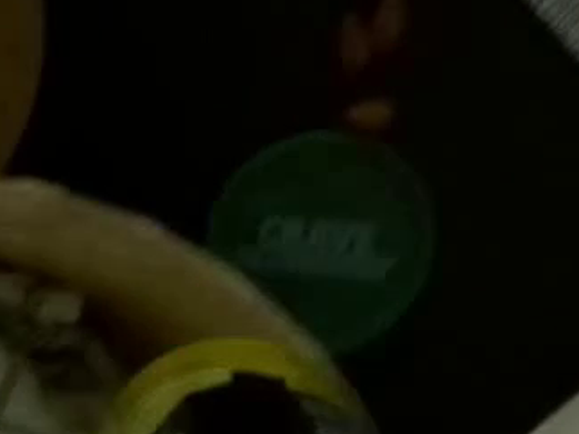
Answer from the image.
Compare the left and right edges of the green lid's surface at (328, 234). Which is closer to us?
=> left
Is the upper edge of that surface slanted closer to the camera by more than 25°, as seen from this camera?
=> no
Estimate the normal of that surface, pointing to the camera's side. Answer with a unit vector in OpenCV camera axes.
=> [0.13, 0.27, -0.95]
